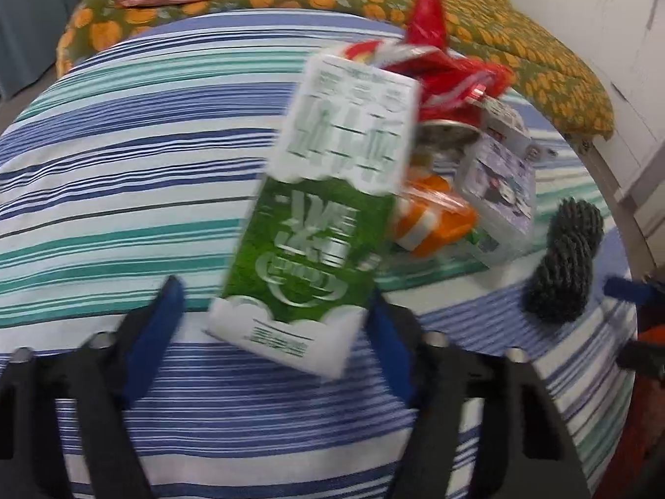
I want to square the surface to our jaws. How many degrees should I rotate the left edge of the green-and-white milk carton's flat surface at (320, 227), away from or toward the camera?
Turn it toward the camera by 8 degrees.
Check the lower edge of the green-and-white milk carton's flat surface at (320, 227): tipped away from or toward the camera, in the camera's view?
Toward.
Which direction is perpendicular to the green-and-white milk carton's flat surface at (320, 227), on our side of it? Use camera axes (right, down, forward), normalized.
x=0.08, y=-0.12, z=-0.99
